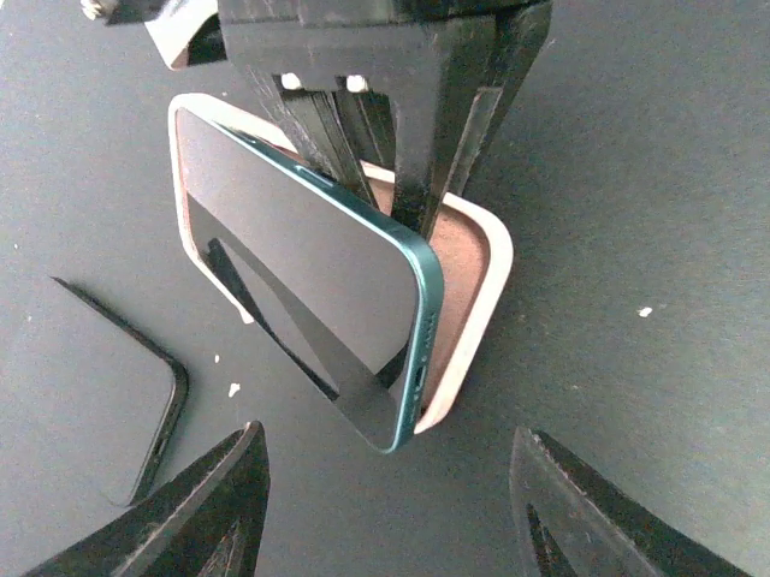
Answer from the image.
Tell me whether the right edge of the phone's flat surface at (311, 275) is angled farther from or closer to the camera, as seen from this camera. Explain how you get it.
Normal (right, down, forward): [-0.75, 0.30, -0.59]
Result: closer
